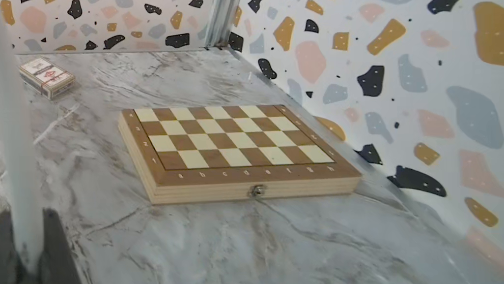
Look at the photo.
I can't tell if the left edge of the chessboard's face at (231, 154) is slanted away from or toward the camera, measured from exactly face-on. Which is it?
toward the camera
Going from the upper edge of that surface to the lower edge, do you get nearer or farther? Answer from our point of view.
nearer
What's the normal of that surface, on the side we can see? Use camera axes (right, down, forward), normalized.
(0.33, -0.76, -0.57)
